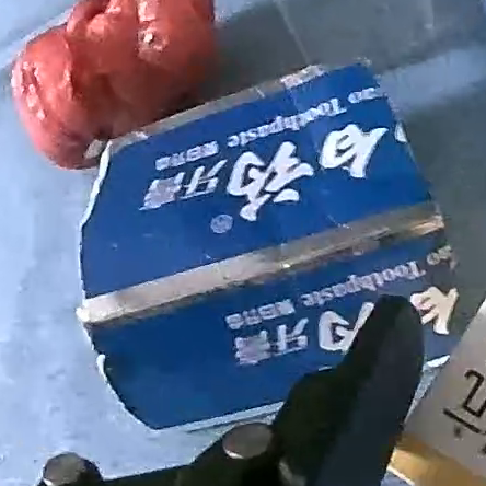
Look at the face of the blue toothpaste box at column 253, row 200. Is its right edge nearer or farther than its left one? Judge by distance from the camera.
nearer

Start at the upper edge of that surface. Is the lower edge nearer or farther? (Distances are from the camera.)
nearer

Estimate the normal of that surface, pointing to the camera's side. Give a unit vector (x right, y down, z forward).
[-0.37, -0.49, -0.79]

